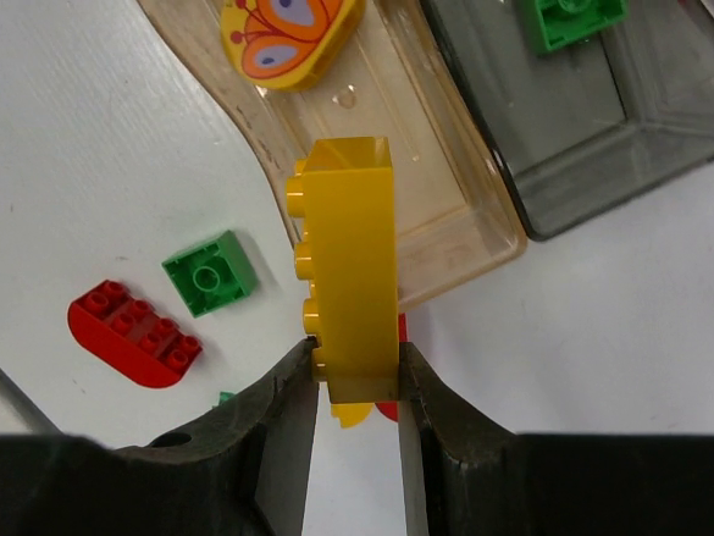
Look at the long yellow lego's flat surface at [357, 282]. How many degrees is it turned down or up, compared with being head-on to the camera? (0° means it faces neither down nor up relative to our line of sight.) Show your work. Normal (right, down, forward): [0.01, 0.50, -0.87]
Result: 32 degrees down
